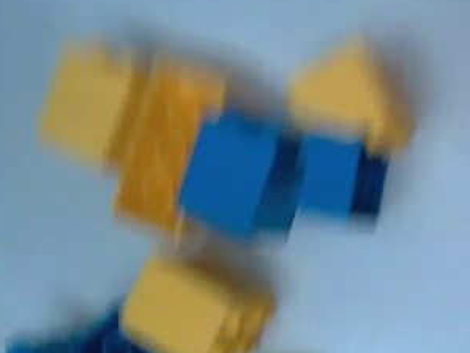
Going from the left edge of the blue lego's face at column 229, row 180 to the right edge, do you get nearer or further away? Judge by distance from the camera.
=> nearer
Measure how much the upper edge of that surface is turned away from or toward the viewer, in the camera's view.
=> 7 degrees away from the viewer
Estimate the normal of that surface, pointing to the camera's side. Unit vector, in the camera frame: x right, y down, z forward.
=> x=-0.51, y=-0.11, z=-0.85
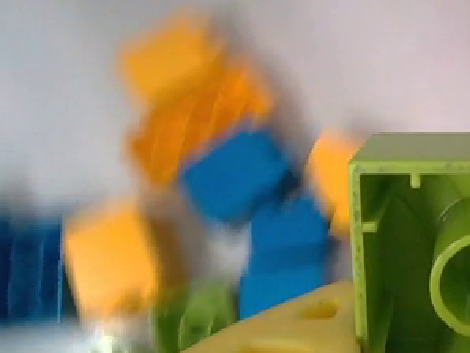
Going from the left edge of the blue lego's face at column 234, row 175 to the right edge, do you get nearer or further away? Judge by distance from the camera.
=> nearer
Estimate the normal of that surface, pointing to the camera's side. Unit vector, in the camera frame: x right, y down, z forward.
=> x=-0.31, y=-0.27, z=-0.91
